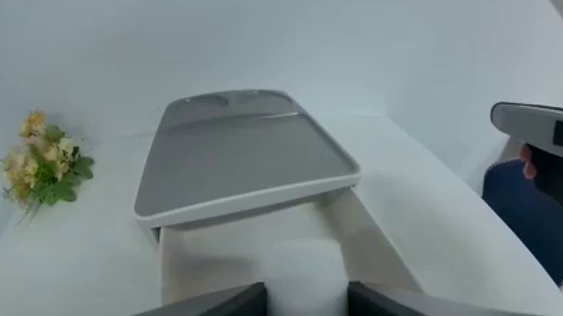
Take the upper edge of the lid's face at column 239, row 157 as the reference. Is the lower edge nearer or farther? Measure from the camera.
nearer
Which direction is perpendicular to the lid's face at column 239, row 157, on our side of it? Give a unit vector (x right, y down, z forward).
(0.04, -0.81, -0.58)
